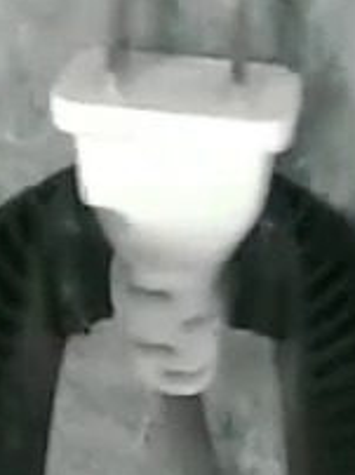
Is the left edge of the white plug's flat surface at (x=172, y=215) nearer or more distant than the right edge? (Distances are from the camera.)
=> More distant
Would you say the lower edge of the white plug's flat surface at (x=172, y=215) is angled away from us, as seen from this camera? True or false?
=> True
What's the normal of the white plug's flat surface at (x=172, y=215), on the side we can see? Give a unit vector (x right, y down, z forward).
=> x=-0.18, y=0.66, z=-0.73
